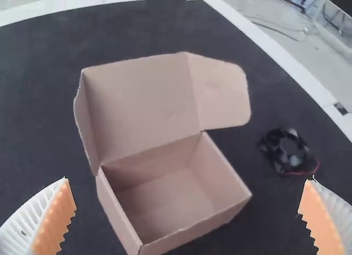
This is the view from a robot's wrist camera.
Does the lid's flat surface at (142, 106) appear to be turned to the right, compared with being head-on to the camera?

yes

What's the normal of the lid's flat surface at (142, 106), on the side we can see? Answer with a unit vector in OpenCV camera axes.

(0.55, 0.10, -0.83)

